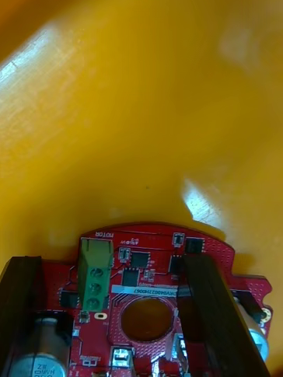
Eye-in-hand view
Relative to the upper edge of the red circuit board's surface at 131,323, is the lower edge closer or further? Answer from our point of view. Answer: further
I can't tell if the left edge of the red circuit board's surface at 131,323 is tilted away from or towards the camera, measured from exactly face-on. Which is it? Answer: towards
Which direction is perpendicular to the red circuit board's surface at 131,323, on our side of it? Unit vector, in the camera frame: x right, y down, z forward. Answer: (0.15, 0.34, -0.93)
